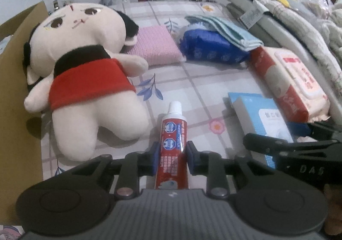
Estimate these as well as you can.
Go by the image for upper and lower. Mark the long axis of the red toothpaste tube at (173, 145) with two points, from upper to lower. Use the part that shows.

(174, 101) and (171, 189)

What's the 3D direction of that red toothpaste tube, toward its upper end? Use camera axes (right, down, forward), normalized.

[0.04, -0.80, 0.59]

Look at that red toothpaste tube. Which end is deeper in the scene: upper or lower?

the upper end

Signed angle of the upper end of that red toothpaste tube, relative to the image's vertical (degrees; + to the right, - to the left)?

2

